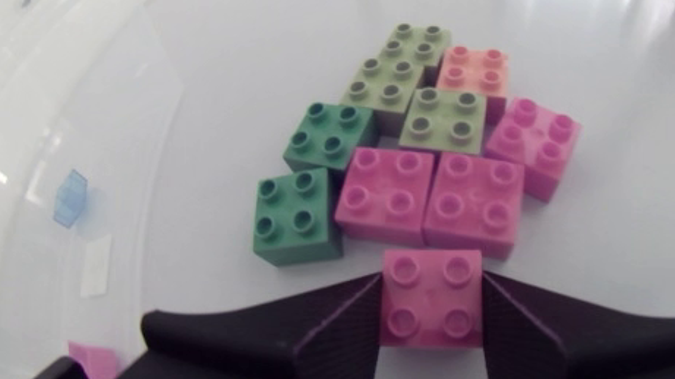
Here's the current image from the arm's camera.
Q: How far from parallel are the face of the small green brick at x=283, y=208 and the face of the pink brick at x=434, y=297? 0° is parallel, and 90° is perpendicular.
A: 7 degrees.
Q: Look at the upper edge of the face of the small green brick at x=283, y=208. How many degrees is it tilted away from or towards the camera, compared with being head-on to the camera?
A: Away by 25 degrees.
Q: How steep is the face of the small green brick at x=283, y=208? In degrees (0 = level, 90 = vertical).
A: 3 degrees.
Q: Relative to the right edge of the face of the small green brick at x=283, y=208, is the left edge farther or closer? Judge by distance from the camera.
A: Farther.
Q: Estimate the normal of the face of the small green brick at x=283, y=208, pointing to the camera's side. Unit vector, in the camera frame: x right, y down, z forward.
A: x=-0.32, y=-0.43, z=-0.85
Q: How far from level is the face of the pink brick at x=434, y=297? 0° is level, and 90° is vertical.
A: 10 degrees.
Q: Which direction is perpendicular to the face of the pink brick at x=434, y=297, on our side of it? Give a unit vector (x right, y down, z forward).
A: x=-0.31, y=-0.32, z=-0.90
